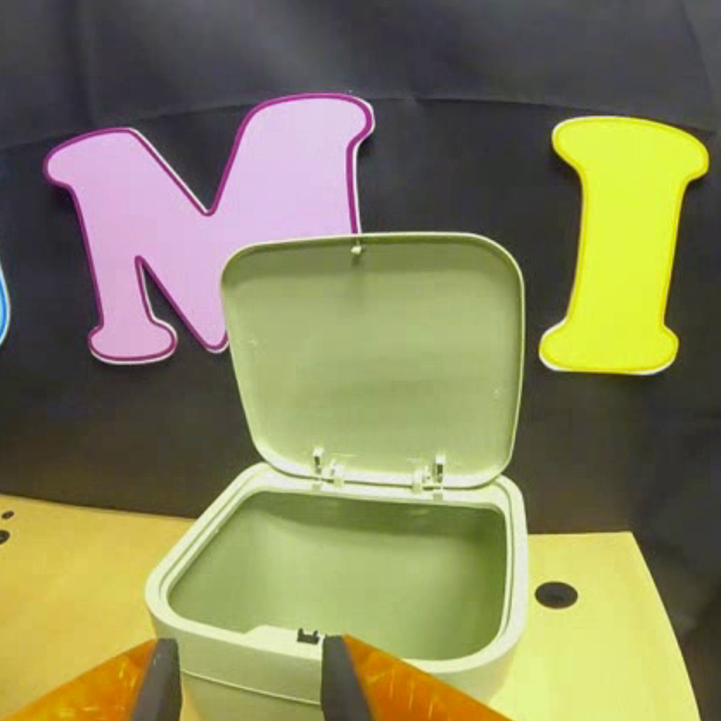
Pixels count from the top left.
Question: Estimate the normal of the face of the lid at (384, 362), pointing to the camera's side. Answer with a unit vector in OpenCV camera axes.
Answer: [-0.23, 0.43, -0.87]

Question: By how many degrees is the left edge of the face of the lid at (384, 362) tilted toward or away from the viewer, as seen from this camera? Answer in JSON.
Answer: {"direction": "away", "degrees": 13}

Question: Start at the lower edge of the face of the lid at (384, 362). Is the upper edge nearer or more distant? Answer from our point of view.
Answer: nearer

